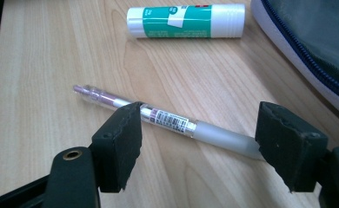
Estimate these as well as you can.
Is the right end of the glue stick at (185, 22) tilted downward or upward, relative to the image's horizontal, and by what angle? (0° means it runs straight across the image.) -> Up by 1 degree.
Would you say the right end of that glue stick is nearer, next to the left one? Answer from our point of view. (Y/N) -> Y
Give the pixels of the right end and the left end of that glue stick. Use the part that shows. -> (244, 21) and (126, 24)
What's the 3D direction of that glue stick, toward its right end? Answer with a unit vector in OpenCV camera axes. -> (0.97, 0.05, -0.24)
